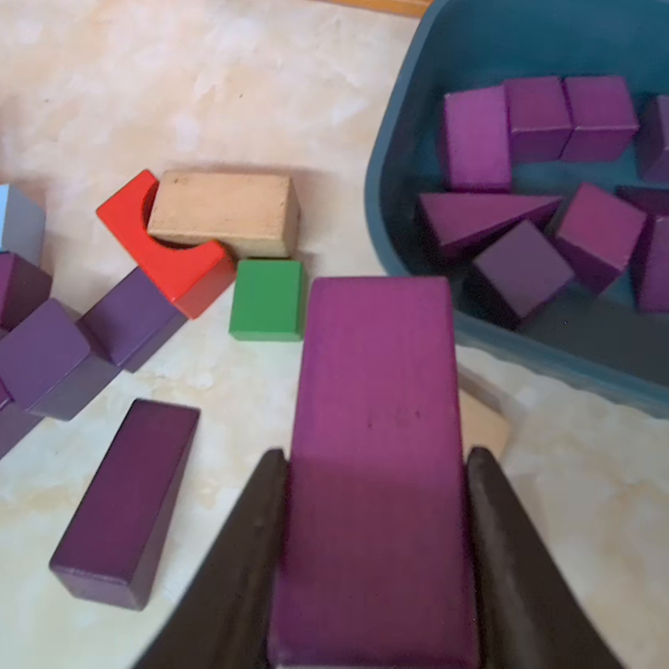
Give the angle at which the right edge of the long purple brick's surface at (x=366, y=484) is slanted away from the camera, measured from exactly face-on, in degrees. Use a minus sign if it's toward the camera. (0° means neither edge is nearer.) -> -2
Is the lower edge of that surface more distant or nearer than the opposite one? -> nearer
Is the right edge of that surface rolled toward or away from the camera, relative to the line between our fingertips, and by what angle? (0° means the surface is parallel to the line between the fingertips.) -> 2 degrees toward the camera
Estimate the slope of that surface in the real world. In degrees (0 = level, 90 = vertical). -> 13 degrees
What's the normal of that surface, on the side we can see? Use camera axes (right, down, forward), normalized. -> (-0.09, -0.46, -0.88)
